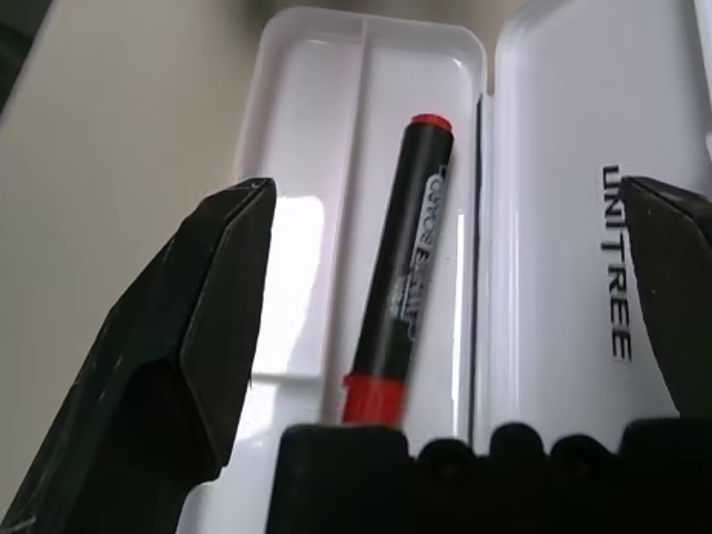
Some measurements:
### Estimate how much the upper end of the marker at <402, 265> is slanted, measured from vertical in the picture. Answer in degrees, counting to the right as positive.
12

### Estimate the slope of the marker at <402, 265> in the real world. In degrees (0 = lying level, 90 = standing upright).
1°

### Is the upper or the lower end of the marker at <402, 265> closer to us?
the lower end

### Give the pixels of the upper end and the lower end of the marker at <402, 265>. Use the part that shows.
<434, 115> and <368, 428>

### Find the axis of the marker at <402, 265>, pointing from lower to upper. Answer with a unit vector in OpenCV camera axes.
[0.23, -0.95, 0.23]

